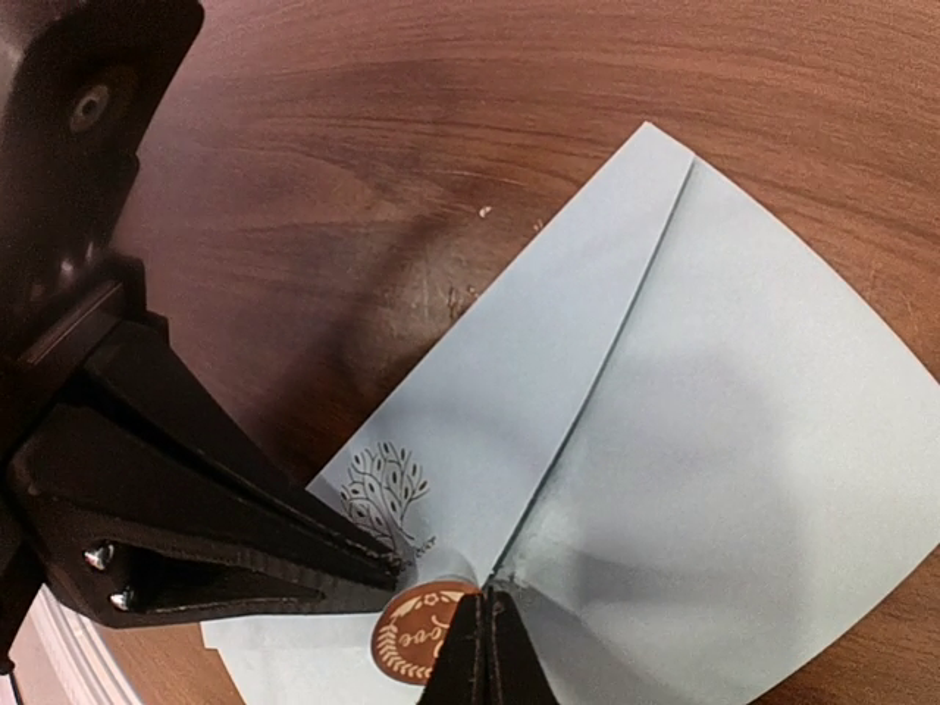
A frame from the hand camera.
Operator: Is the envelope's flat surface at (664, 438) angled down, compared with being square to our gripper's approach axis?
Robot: Nope.
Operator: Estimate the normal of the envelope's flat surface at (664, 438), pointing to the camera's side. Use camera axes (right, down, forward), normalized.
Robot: [-0.44, -0.17, -0.88]
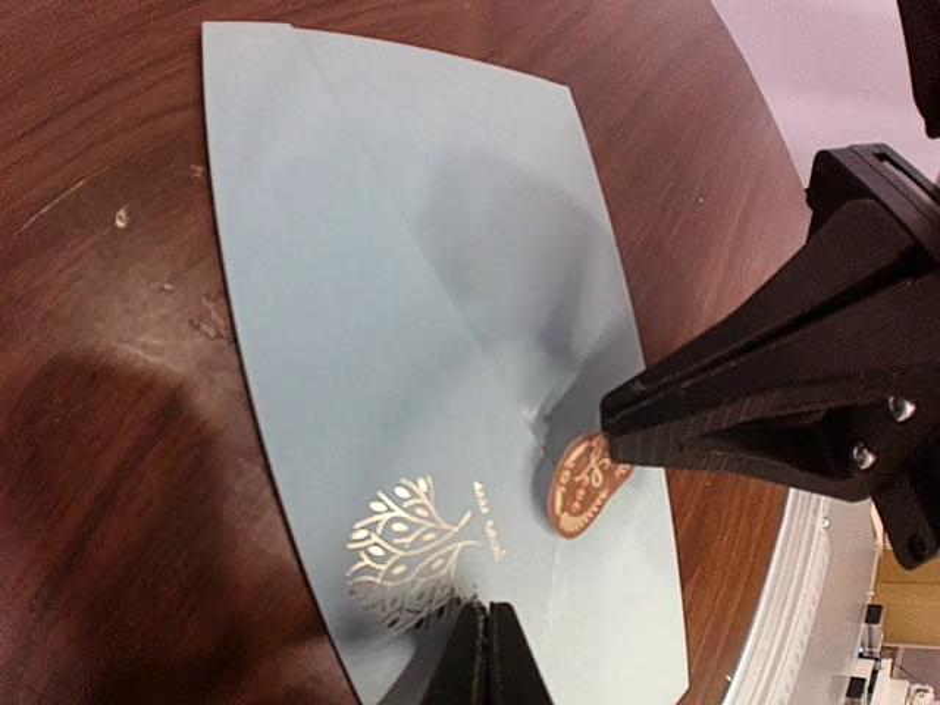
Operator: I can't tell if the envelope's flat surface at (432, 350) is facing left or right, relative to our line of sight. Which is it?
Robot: Right.
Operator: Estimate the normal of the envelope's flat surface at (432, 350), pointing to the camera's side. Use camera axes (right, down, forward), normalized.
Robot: [0.61, -0.14, -0.78]
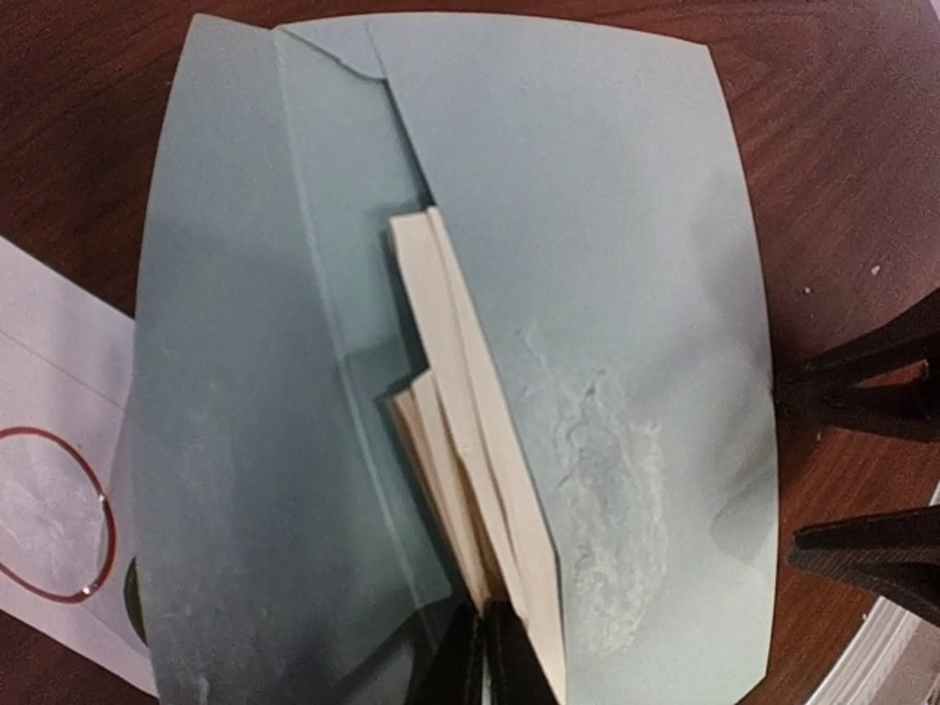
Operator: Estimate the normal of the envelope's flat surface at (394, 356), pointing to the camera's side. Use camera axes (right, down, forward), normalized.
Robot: [0.35, 0.04, -0.94]
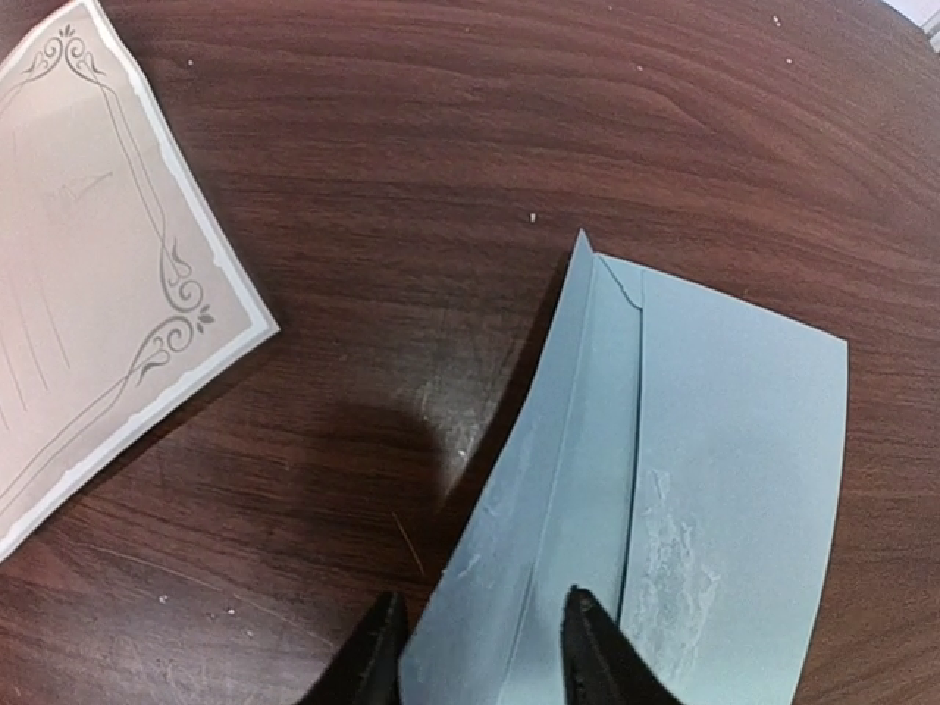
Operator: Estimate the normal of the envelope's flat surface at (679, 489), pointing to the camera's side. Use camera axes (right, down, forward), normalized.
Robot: [0.11, -0.21, -0.97]
